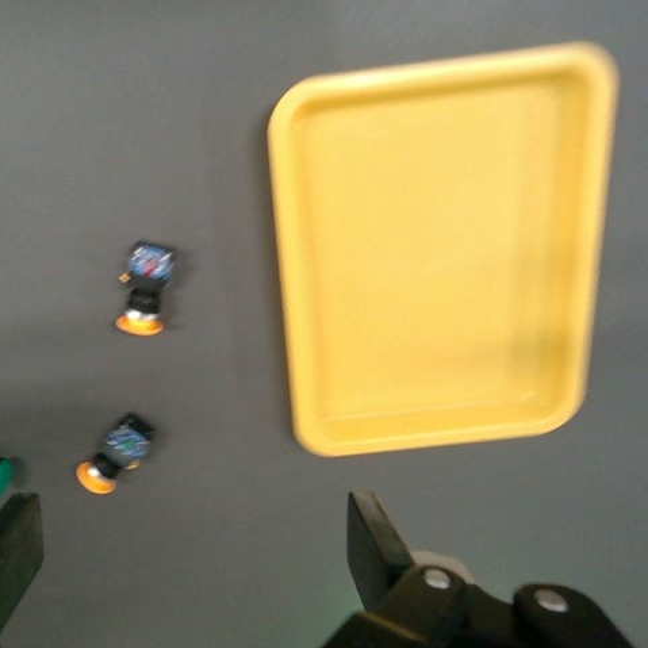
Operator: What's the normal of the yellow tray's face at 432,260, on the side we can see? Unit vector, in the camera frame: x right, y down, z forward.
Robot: x=0.18, y=0.31, z=-0.93
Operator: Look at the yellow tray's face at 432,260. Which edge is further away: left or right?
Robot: Right.
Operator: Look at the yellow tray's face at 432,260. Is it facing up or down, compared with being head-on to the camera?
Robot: Down.
